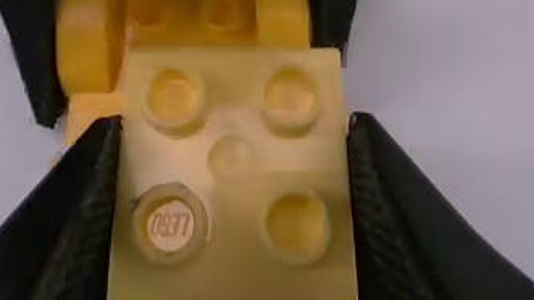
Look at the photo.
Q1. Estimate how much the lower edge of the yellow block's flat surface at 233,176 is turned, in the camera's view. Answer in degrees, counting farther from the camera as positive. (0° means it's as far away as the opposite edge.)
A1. -7

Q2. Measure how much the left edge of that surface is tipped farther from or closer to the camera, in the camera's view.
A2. 3 degrees farther from the camera

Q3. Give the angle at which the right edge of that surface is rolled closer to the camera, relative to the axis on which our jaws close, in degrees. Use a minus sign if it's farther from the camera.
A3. 2

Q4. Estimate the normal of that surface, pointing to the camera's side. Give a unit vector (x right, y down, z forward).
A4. [0.00, -0.16, -0.99]

